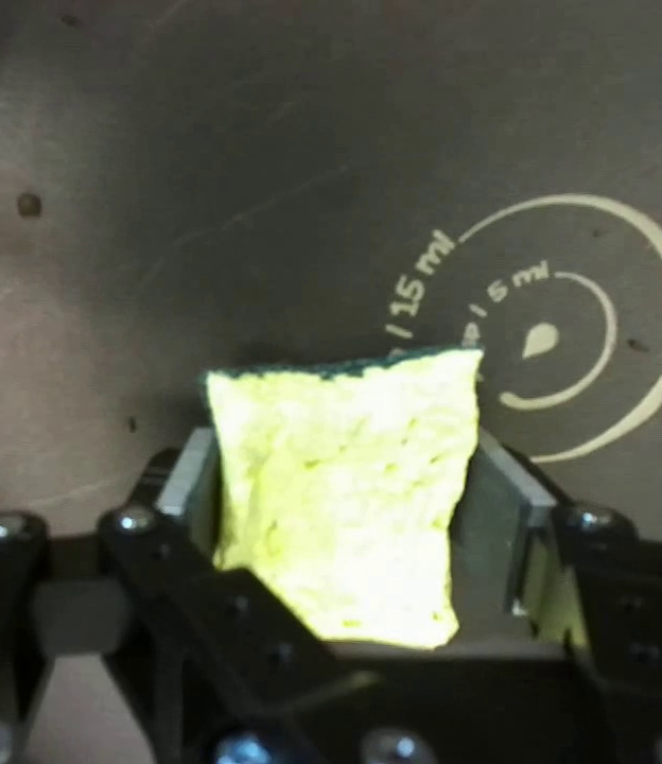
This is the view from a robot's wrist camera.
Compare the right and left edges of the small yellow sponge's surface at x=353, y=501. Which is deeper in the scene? The right edge.
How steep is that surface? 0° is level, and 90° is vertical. 15°.
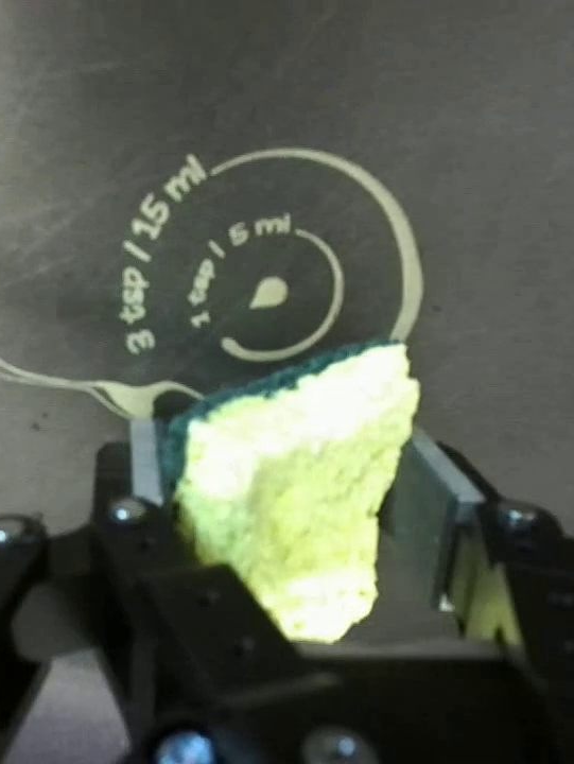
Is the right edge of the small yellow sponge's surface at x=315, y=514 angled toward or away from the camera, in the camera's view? Away from the camera.
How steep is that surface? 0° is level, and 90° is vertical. 26°.
